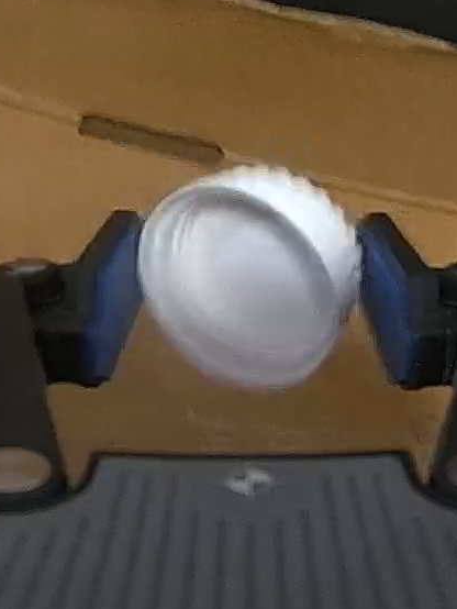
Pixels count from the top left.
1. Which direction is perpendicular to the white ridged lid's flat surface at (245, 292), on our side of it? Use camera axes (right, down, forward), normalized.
[-0.34, 0.29, -0.89]
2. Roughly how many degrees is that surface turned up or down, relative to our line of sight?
17° down
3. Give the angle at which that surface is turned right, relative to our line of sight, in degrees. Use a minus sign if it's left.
-20
